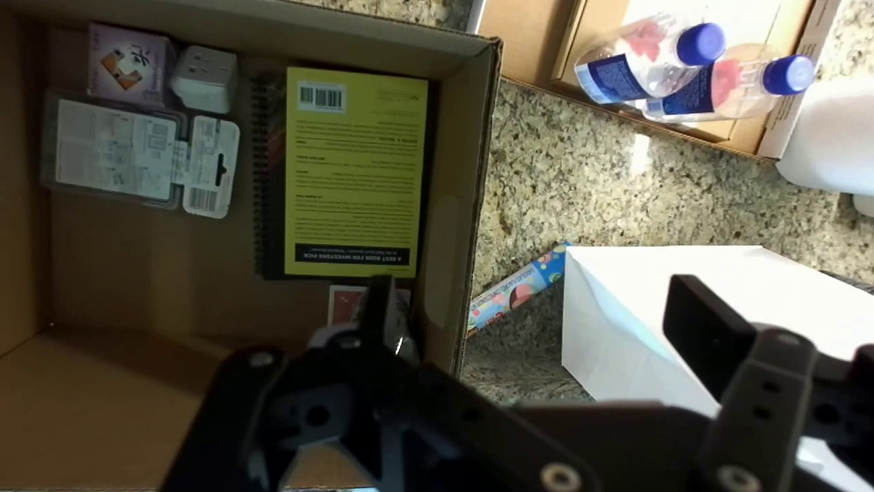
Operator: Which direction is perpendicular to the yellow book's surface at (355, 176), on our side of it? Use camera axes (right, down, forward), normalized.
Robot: (0.15, 0.24, -0.96)
